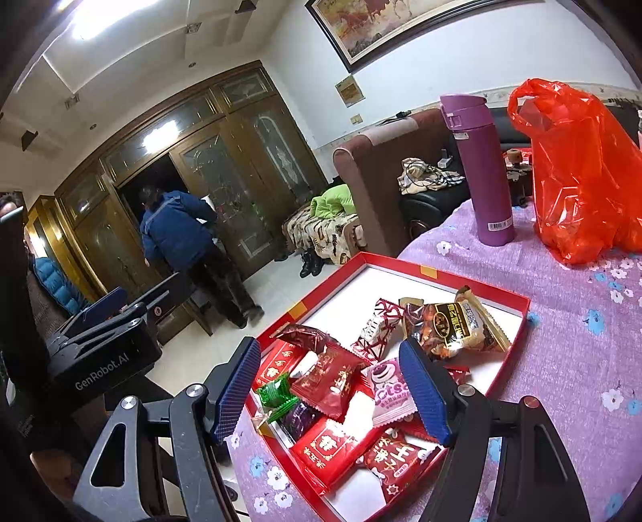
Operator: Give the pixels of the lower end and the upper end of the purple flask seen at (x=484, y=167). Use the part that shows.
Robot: (x=498, y=246) and (x=457, y=91)
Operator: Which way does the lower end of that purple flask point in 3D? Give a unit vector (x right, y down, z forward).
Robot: x=0.46, y=0.80, z=0.39
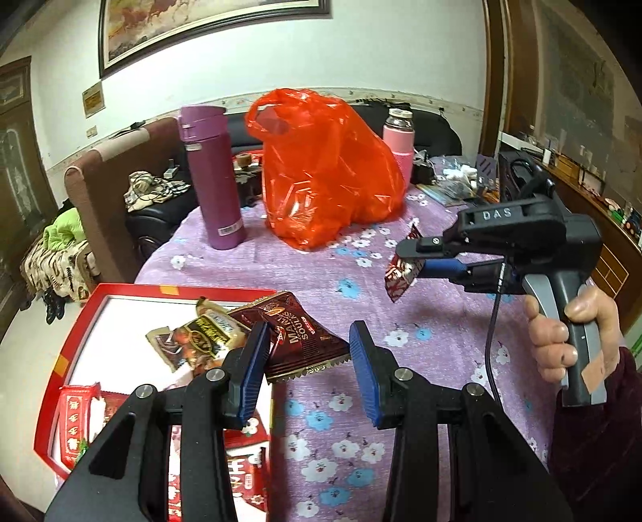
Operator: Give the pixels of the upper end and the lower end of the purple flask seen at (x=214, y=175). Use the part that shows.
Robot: (x=202, y=101) and (x=230, y=248)
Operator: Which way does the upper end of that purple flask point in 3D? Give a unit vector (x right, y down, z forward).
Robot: x=0.00, y=-0.78, z=-0.63
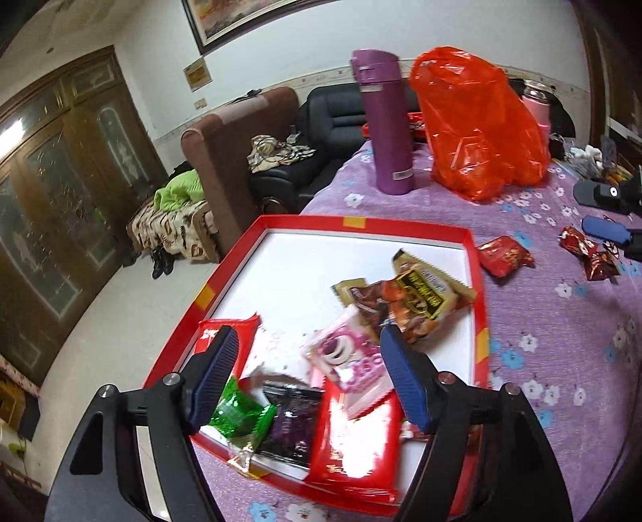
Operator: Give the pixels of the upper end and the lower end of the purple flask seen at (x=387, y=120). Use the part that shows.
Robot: (x=374, y=48) and (x=394, y=195)
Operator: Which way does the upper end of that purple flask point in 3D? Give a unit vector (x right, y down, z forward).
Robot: x=-0.20, y=-0.71, z=-0.67
